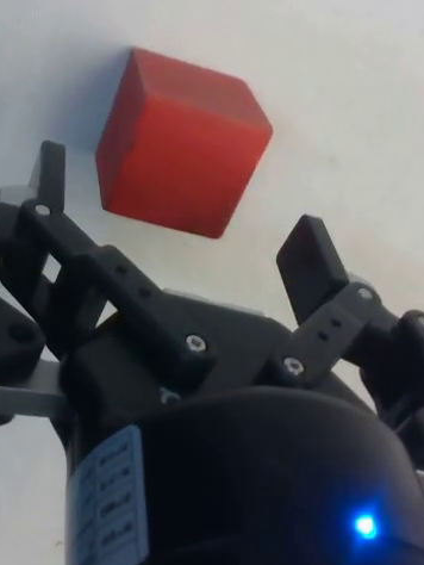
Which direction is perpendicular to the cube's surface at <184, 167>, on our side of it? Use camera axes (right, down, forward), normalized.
x=0.18, y=0.60, z=-0.78
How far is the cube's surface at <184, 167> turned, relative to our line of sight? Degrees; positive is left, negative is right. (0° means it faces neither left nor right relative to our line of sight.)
-10
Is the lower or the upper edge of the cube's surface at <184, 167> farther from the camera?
Lower.
